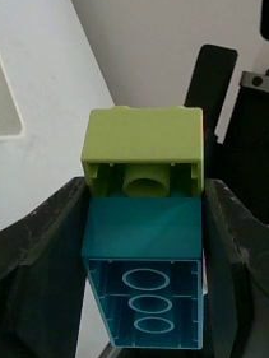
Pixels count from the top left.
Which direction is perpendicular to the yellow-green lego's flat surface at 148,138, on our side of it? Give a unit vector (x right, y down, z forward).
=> x=-0.09, y=-0.60, z=-0.79
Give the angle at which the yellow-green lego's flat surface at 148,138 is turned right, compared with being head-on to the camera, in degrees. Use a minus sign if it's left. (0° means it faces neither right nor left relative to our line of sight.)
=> -5
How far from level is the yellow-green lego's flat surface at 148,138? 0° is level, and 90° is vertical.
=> 66°
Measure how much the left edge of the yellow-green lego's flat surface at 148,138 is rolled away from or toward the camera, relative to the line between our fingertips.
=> away by 1°
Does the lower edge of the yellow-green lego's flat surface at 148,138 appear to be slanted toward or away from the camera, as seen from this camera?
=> toward
